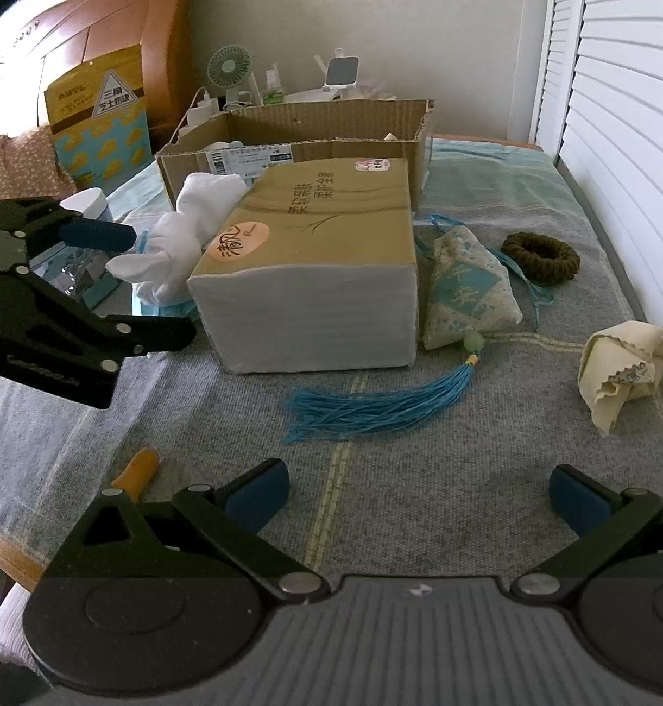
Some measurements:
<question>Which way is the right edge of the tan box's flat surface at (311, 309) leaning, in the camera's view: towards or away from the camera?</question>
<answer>towards</answer>
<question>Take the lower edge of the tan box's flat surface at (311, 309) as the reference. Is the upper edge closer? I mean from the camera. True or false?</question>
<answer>true</answer>
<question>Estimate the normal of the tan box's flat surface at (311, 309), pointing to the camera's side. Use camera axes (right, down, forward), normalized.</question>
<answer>x=-0.11, y=0.68, z=-0.72</answer>
